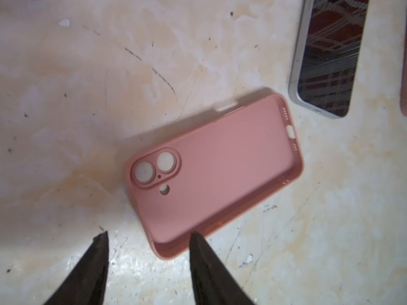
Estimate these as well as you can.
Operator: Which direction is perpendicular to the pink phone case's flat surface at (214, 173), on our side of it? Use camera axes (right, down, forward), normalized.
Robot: x=0.52, y=0.04, z=-0.85
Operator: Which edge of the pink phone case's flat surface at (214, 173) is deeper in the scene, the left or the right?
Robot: Right
